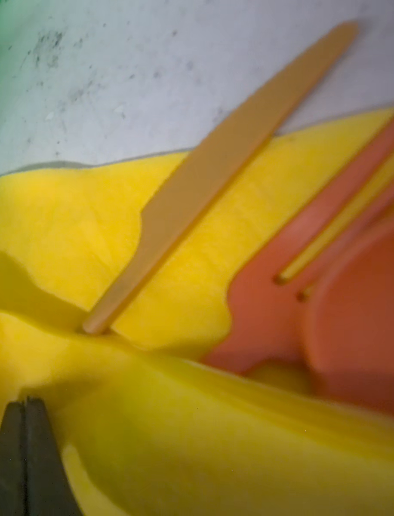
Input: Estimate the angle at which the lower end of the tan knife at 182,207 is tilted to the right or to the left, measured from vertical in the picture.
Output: 38° to the left.
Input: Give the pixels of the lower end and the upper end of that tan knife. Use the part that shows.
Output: 85,332 and 333,12
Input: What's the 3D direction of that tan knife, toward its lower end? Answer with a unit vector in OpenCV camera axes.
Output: [-0.61, 0.79, -0.02]
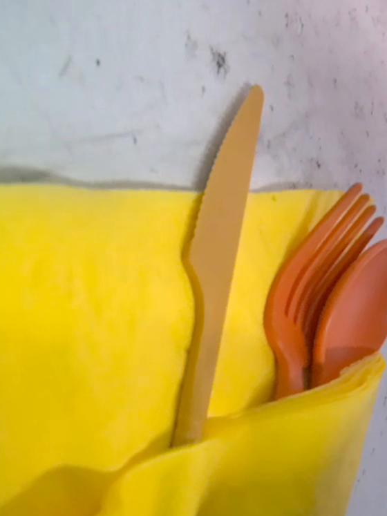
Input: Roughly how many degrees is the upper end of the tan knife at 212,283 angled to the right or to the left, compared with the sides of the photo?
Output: 9° to the right.
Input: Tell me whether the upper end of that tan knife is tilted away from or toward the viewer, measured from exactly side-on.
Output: Away from the viewer.
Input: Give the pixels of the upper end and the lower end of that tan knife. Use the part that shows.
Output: 242,84 and 187,450
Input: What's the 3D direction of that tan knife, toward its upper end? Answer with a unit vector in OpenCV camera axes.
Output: [0.15, -0.90, 0.40]
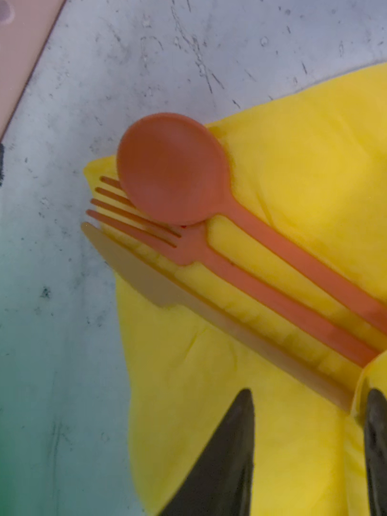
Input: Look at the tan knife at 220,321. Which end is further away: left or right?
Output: The left end.
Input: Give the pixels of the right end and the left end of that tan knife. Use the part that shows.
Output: 352,401 and 74,233
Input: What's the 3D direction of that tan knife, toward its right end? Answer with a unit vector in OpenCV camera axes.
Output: [0.78, 0.45, -0.44]
